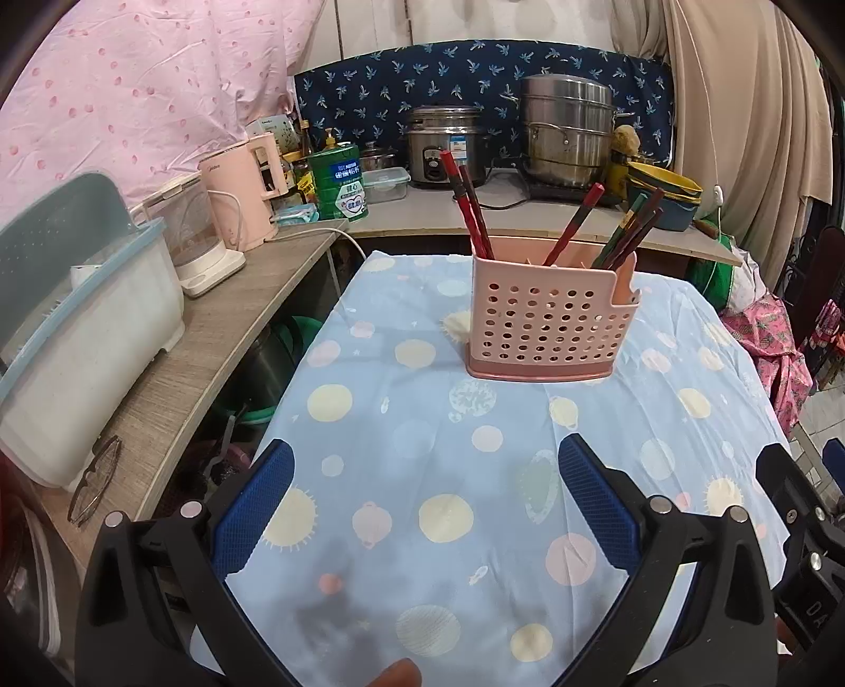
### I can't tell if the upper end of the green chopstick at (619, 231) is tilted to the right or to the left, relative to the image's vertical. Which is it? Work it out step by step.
Ends: upper (644, 193); lower (593, 269)
Result: Right

